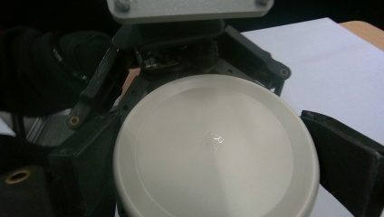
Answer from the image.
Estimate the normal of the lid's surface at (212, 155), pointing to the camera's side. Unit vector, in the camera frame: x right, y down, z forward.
(-0.01, -0.59, -0.81)
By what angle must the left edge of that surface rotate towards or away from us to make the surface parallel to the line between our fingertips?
Turn it towards us by 1°
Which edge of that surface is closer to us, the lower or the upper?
The lower edge
